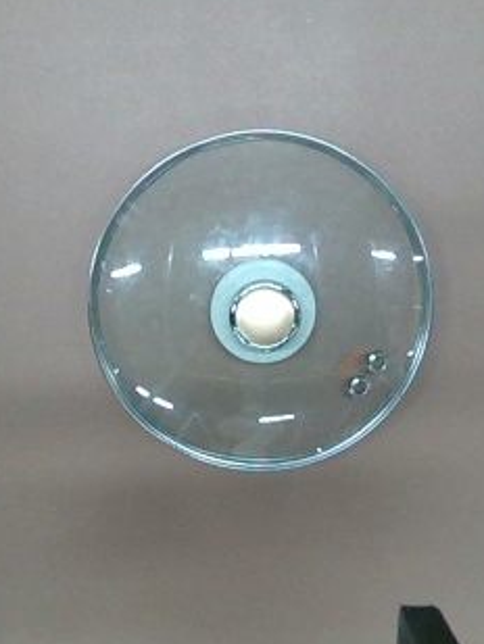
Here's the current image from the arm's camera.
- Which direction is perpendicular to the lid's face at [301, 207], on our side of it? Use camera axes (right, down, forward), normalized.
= (0.02, 0.14, -0.99)
